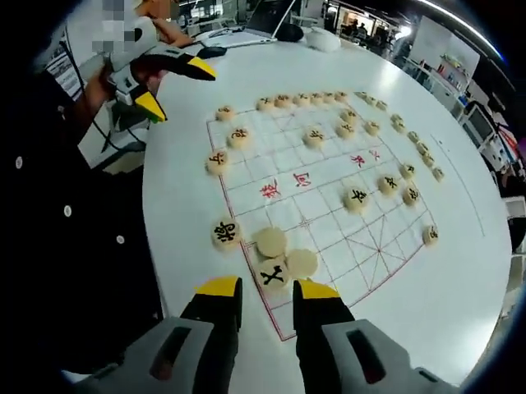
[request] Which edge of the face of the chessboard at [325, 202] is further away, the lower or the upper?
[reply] Upper
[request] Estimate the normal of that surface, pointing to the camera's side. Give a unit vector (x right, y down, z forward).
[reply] x=-0.01, y=-0.46, z=-0.89
